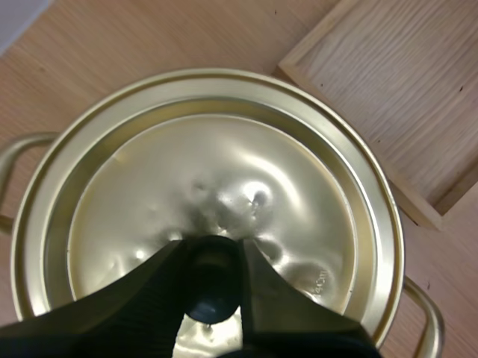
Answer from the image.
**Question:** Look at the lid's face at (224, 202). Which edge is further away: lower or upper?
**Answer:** Lower.

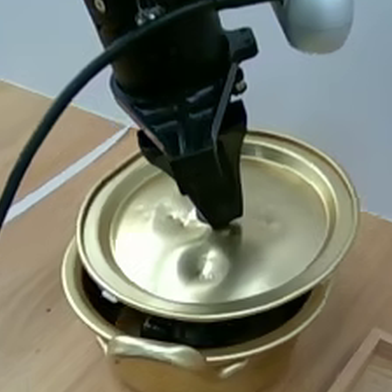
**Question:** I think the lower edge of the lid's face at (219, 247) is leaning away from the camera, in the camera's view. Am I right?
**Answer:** No.

